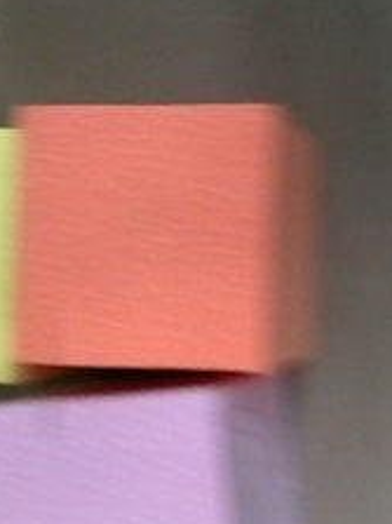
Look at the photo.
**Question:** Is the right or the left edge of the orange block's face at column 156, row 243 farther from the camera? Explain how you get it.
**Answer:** Normal (right, down, forward): x=-0.26, y=-0.07, z=-0.96
Result: left

